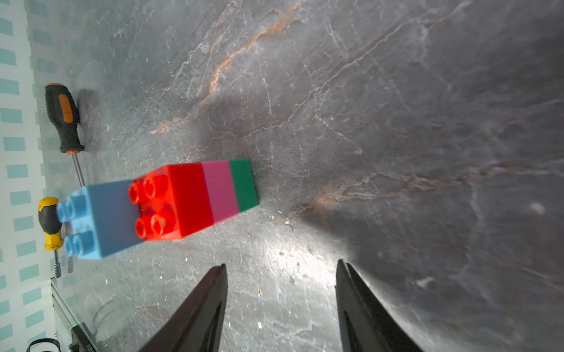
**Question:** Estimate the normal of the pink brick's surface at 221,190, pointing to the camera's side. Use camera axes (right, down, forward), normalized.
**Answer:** (0.82, -0.20, -0.54)

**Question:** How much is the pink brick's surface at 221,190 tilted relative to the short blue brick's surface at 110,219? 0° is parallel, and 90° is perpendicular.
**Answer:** 6°.

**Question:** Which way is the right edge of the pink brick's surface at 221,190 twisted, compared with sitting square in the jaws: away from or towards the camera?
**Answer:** Away.

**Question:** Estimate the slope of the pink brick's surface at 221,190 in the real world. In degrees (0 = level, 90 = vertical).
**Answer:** 89°.

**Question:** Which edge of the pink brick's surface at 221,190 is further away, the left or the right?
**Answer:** Right.

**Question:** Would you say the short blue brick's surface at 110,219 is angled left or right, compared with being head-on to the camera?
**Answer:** Right.

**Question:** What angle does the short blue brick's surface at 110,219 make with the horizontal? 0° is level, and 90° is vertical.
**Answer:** 83°.

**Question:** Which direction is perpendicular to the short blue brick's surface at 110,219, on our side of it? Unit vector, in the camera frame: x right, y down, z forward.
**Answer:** (0.76, -0.22, -0.62)

